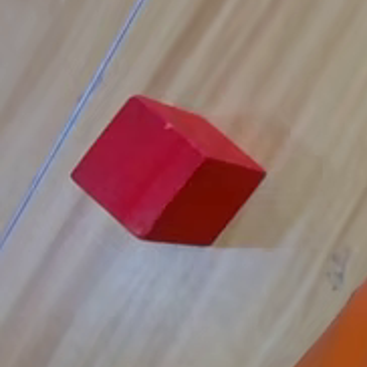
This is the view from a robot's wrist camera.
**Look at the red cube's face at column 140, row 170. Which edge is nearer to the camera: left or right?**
The right edge

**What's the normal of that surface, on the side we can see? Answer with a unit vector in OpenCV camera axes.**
x=-0.57, y=-0.09, z=-0.81

